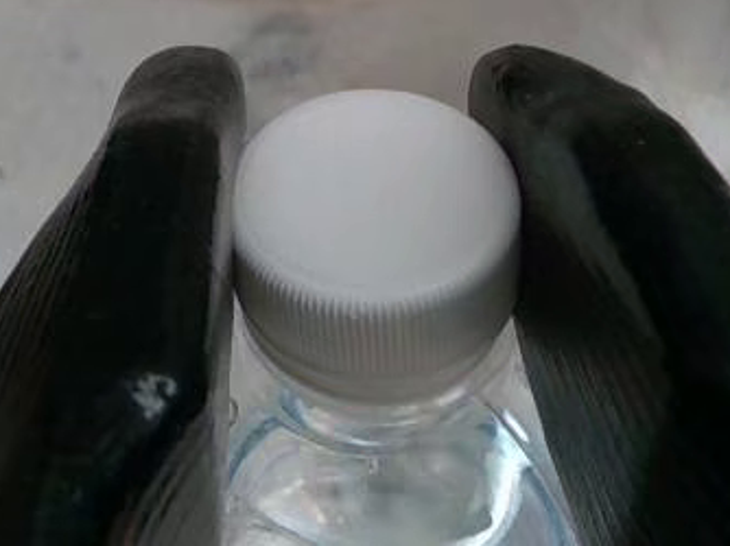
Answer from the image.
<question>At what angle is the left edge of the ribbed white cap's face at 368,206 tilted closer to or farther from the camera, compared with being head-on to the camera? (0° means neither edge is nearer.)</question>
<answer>Closer to the camera by 2°.</answer>
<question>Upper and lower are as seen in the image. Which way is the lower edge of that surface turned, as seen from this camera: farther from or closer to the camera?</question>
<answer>Closer to the camera.</answer>
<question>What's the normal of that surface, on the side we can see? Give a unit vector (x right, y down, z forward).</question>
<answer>(0.03, -0.56, -0.83)</answer>
